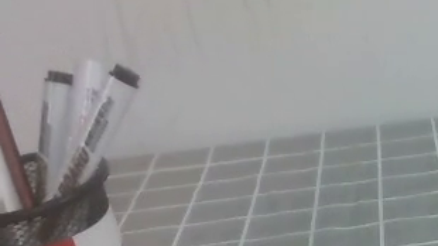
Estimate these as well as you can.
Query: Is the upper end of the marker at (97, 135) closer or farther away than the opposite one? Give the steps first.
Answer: Ends: upper (130, 70); lower (63, 199)
Axis, lower to upper (right, down, forward): (0.44, -0.87, 0.22)
Result: farther away
